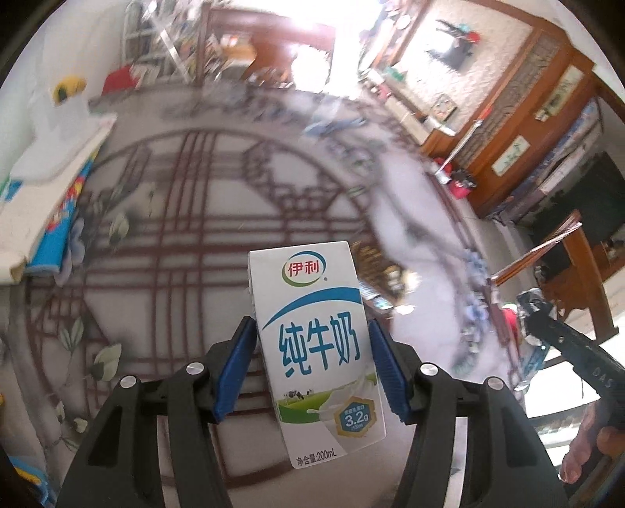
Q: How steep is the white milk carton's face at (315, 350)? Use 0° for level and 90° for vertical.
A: 13°
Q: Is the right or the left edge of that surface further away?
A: right
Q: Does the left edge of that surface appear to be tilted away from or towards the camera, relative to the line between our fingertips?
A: towards
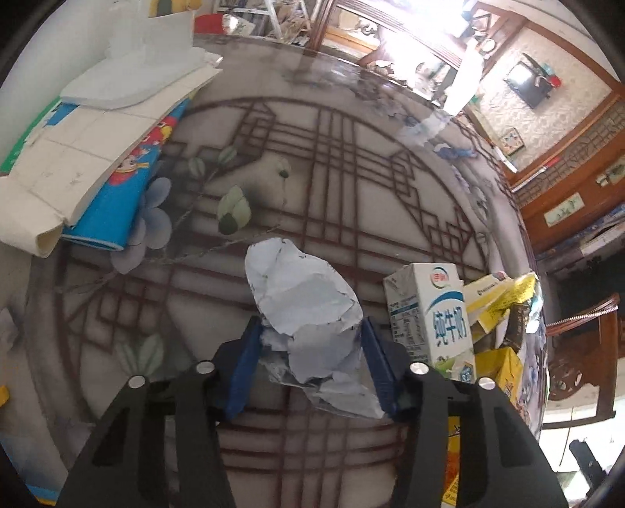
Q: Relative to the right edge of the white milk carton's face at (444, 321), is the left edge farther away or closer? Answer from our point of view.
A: closer
